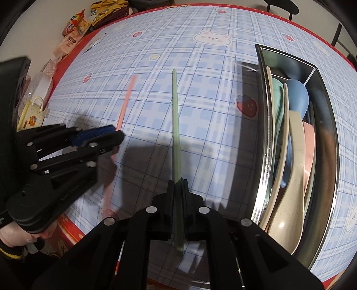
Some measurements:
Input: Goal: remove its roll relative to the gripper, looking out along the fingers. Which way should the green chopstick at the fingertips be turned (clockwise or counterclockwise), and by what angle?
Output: turn it 2 degrees clockwise
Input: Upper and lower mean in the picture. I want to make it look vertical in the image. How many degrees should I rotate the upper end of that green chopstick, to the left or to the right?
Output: turn it 2 degrees to the right
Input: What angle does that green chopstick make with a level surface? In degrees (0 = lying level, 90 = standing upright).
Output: 1 degree
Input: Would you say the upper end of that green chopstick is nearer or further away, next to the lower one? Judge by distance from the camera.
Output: further away
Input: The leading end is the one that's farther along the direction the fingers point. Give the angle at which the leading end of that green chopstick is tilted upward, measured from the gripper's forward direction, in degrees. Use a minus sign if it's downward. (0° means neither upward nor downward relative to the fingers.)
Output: 59
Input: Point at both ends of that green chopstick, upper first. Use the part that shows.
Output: x=174, y=69 and x=179, y=256
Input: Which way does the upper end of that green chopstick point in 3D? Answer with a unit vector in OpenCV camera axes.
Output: [-0.03, -0.95, 0.30]
